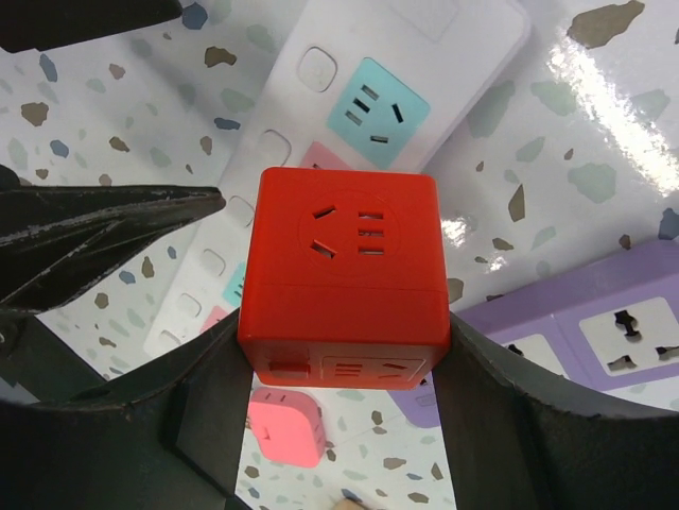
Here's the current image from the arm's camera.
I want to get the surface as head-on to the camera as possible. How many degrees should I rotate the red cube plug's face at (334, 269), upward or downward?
turn it 26° down

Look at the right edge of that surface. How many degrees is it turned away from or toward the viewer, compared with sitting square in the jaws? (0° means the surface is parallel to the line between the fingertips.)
3° away

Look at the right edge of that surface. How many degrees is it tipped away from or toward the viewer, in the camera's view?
2° away

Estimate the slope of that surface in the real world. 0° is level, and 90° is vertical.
58°

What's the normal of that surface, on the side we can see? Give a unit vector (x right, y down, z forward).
x=0.04, y=-0.46, z=-0.89

